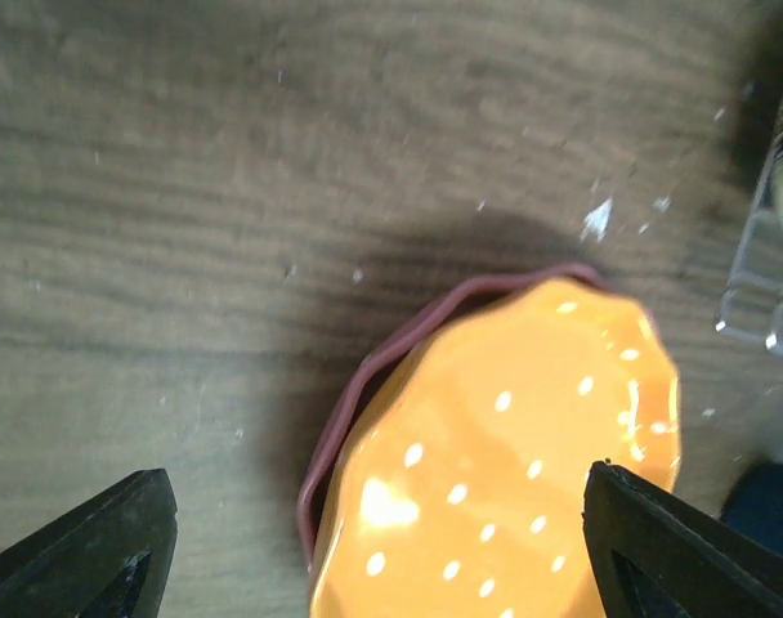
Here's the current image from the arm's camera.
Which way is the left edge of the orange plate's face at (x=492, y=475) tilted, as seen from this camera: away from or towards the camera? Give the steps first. Normal (right, down, forward): [0.51, 0.19, -0.84]
Result: towards the camera
